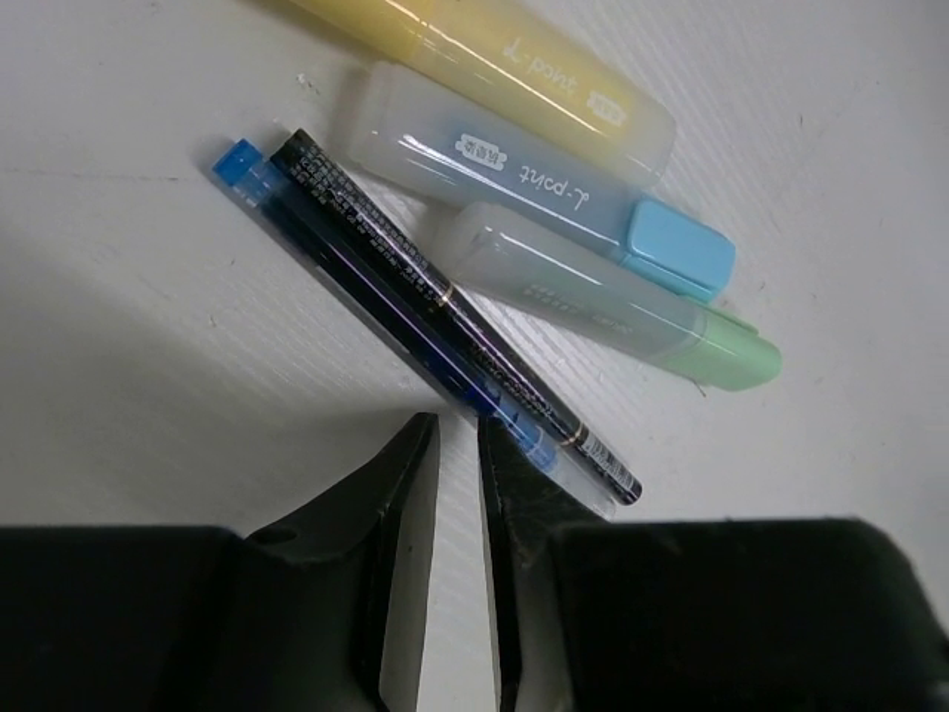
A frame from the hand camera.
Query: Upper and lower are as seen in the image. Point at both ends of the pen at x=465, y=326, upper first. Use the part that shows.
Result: x=283, y=144 and x=637, y=498
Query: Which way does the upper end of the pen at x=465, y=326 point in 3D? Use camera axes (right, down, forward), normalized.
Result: (-0.64, -0.62, -0.45)
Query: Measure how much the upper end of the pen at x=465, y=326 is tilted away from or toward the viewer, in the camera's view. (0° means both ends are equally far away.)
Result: Toward the viewer by 29°.
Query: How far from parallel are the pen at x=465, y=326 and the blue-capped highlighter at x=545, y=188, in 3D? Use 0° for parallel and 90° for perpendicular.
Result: 25°.
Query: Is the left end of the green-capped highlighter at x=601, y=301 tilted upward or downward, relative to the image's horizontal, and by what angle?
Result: Upward by 24°.
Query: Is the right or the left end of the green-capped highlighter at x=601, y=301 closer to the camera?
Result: The left end.
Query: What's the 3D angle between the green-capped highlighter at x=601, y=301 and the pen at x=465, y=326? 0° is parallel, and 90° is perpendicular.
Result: 23°.
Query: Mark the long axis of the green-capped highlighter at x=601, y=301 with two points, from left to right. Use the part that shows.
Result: x=440, y=229 and x=775, y=380
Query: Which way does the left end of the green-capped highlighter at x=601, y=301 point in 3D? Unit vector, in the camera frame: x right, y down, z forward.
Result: (-0.85, -0.29, -0.44)
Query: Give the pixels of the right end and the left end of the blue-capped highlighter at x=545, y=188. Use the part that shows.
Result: x=731, y=277 and x=357, y=100
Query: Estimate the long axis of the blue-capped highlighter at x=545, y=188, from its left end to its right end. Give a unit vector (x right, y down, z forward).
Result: (0.86, 0.25, 0.44)
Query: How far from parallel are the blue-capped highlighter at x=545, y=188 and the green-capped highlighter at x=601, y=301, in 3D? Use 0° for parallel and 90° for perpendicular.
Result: 2°.
